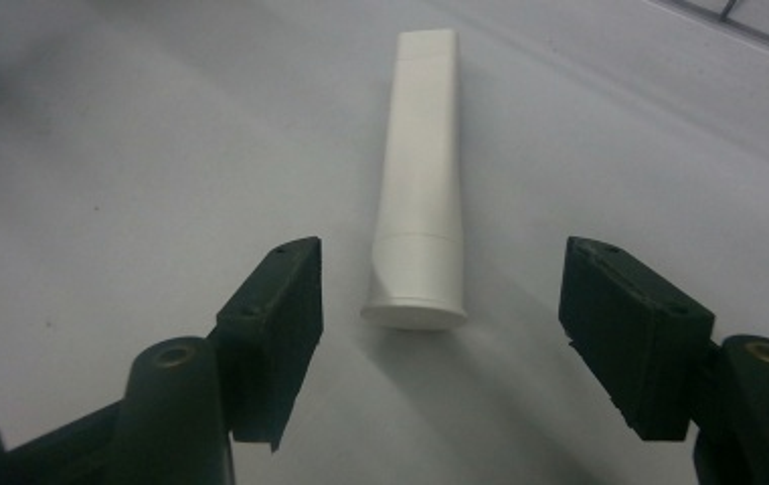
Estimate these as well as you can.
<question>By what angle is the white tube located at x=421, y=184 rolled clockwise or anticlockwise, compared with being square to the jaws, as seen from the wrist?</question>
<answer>clockwise by 2 deg</answer>
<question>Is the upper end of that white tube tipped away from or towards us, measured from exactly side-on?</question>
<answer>away</answer>
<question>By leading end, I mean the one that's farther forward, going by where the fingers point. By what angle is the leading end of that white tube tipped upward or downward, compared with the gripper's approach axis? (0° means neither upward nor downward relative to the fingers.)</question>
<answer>up by 51 deg</answer>
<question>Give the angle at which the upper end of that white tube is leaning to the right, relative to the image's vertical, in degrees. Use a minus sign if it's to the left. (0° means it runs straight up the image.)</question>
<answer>1</answer>
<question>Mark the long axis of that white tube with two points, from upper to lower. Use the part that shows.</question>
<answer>x=423, y=30 and x=418, y=327</answer>
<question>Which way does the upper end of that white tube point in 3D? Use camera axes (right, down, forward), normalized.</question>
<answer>(0.05, -0.94, 0.35)</answer>
